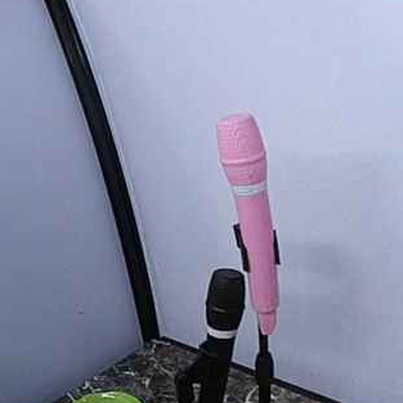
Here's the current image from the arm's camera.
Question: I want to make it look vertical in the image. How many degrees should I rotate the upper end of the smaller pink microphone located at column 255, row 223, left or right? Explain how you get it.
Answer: Ends: upper column 233, row 114; lower column 267, row 334
Result: turn it 9 degrees right

